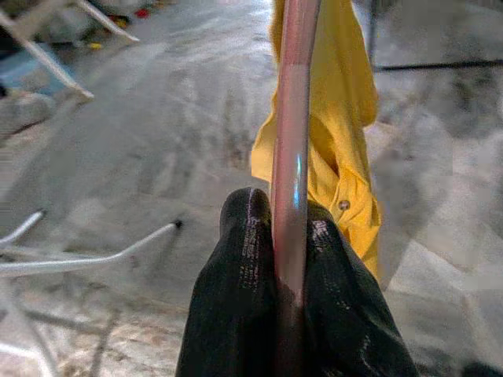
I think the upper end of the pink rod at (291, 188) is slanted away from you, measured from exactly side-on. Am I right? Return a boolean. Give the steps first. Ends: upper (293, 0); lower (287, 375)
Axis, lower to upper (right, down, forward): (0.05, -0.96, 0.26)
Result: true
